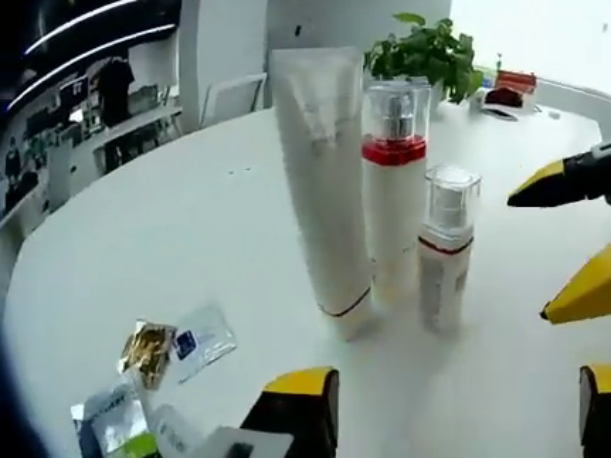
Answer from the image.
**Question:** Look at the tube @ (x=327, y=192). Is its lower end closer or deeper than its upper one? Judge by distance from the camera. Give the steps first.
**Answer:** Ends: lower (x=353, y=337); upper (x=322, y=45)
Axis, upper to lower (right, down, forward): [0.17, 0.85, 0.49]
Result: deeper

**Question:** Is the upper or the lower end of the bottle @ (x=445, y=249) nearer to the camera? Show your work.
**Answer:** Ends: lower (x=435, y=331); upper (x=457, y=166)
Axis, upper to lower (right, down, forward): [0.12, 0.87, 0.47]
Result: upper

